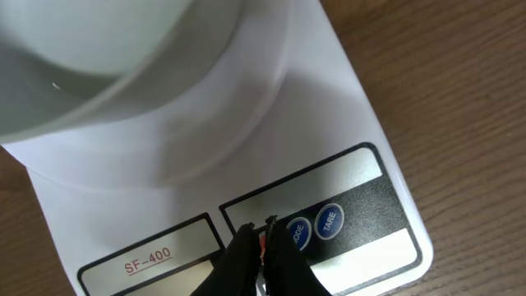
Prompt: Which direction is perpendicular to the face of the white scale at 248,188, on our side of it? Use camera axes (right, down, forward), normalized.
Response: x=-0.08, y=0.04, z=-1.00

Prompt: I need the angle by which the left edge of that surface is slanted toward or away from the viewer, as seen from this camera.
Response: 8 deg away from the viewer.

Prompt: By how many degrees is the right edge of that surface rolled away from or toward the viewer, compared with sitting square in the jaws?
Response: 4 deg toward the viewer.

